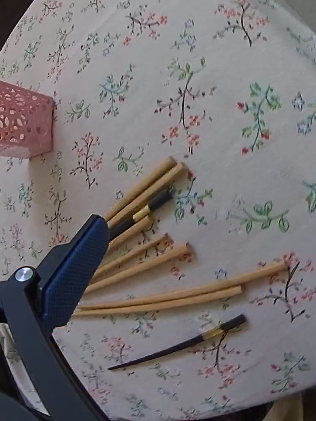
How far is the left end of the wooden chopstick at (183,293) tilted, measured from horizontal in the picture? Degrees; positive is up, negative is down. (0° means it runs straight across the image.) -11
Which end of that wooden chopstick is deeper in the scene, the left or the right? Left
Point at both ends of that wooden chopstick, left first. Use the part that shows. (78,307) and (286,265)
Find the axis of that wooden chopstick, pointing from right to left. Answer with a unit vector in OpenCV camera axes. (-0.77, 0.33, 0.55)
